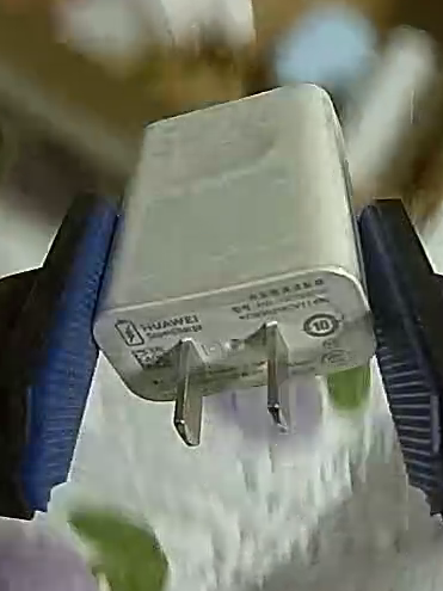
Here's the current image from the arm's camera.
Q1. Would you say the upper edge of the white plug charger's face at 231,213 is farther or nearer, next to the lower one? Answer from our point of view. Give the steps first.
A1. Normal (right, down, forward): (-0.24, -0.68, -0.69)
Result: farther

